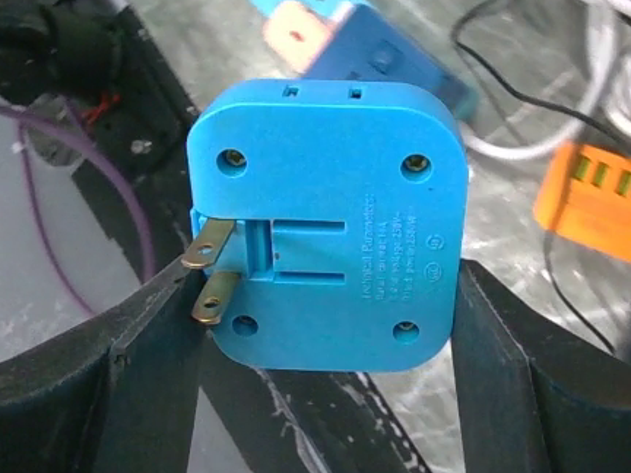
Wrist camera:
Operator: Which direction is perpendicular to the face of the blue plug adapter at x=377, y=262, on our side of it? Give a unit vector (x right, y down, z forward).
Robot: (-0.08, 0.47, -0.88)
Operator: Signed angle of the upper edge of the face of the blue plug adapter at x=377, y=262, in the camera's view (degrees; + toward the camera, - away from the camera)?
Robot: 31
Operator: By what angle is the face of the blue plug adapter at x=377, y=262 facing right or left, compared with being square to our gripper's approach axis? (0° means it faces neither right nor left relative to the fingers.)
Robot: 1° left
